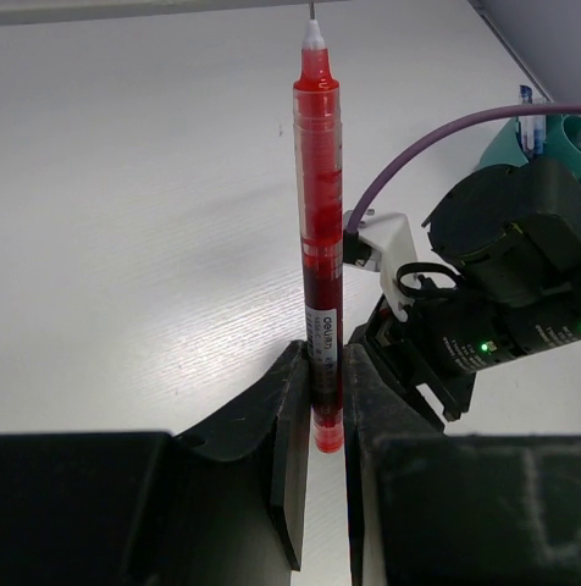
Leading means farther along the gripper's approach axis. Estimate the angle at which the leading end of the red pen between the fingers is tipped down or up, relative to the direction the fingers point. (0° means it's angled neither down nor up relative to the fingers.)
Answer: up by 74°
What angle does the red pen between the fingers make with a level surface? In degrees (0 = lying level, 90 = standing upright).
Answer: 56°
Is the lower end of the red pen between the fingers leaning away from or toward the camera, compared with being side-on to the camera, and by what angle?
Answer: away from the camera by 35°
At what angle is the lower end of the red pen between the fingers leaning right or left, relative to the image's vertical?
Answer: right by 2°
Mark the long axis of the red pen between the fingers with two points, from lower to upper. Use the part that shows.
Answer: (x=328, y=452) and (x=314, y=3)
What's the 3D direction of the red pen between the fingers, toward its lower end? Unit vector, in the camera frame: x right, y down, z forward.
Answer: x=0.06, y=0.82, z=0.56
